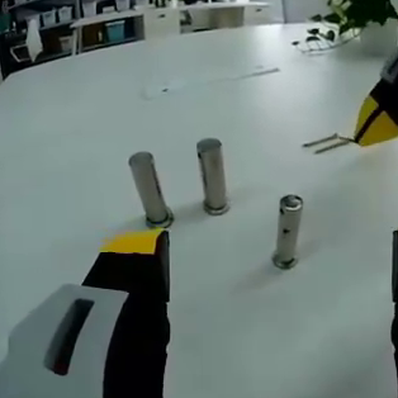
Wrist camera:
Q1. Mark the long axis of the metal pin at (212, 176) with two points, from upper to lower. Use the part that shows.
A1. (208, 138) and (217, 215)

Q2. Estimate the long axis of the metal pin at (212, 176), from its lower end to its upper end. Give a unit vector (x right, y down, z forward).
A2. x=-0.12, y=-0.74, z=-0.66

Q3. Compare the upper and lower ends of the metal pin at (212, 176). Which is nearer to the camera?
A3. upper

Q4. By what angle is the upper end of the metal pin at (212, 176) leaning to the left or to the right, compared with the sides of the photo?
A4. left by 7°

